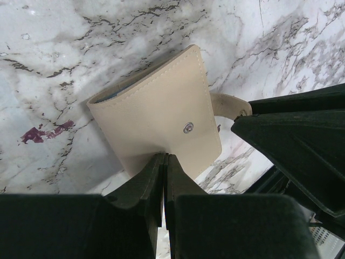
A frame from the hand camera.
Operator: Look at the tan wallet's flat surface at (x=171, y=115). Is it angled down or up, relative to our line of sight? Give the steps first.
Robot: Normal (right, down, forward): (0.56, 0.43, -0.71)
Result: Down.
